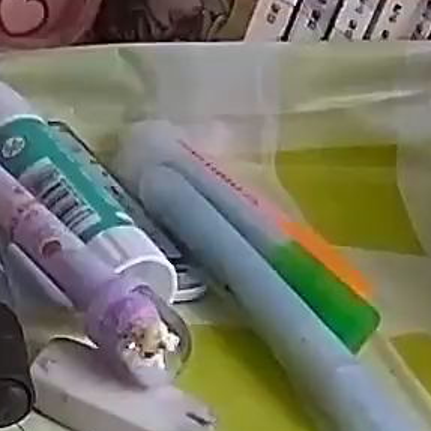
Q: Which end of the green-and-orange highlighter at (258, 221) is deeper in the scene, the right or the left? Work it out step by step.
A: Ends: left (134, 119); right (376, 329)
Axis, right to left (right, down, forward): x=-0.63, y=-0.51, z=0.58
Result: The left end.
